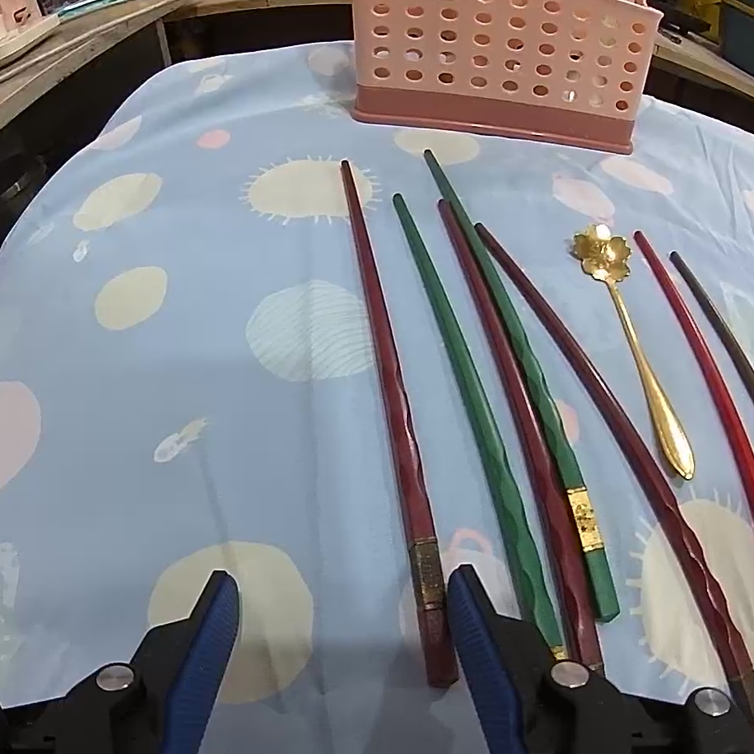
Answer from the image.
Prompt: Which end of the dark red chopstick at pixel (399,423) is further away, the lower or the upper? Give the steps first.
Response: Ends: upper (343,161); lower (443,688)
Axis, lower to upper (right, down, forward): x=-0.14, y=-0.79, z=0.59
Result: the upper end

